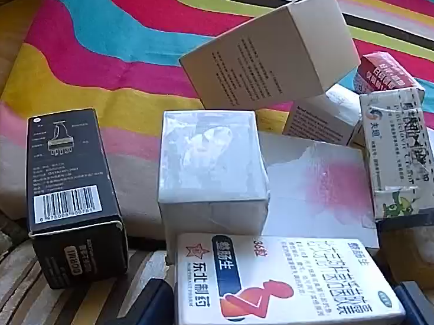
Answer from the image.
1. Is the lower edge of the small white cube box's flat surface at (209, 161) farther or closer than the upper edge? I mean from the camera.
closer
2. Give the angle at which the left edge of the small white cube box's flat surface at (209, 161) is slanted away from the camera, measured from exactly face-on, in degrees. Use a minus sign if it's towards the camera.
0
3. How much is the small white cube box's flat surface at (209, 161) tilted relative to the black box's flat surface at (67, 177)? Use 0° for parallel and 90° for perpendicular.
14 degrees
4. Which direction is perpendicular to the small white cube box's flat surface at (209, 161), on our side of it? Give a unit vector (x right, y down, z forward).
x=0.01, y=-0.61, z=-0.80
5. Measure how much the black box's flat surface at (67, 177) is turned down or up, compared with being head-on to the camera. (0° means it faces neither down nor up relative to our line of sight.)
up by 49 degrees
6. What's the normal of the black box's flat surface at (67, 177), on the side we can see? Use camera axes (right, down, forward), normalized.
x=0.11, y=-0.76, z=-0.64
